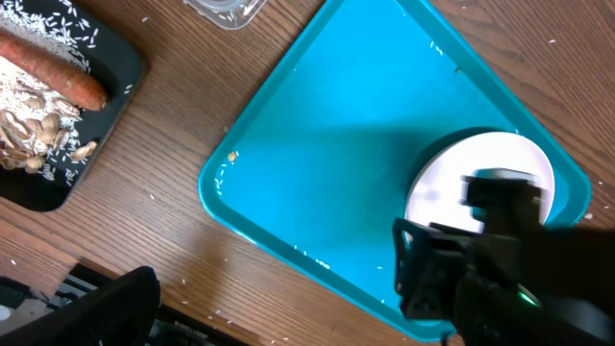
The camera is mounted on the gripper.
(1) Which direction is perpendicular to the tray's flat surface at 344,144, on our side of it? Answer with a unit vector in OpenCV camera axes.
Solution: (0.12, 0.33, -0.94)
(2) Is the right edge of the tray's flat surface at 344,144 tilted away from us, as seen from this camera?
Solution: Yes
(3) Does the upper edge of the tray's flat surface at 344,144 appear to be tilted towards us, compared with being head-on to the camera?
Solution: Yes
